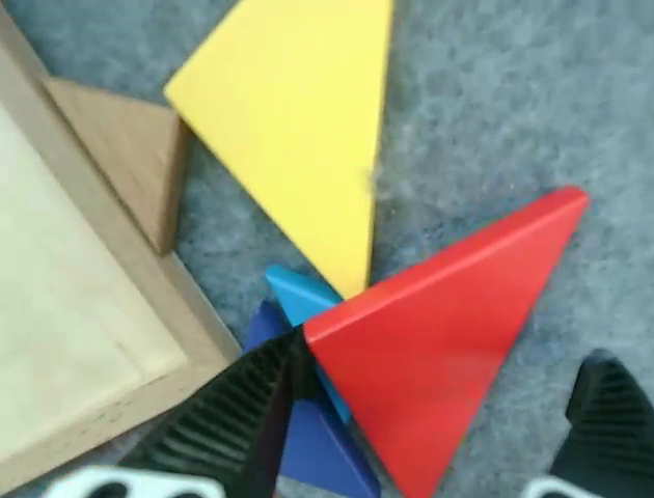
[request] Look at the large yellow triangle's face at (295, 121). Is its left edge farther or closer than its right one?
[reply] farther
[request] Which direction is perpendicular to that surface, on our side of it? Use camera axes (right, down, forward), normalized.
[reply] (-0.16, 0.33, -0.93)
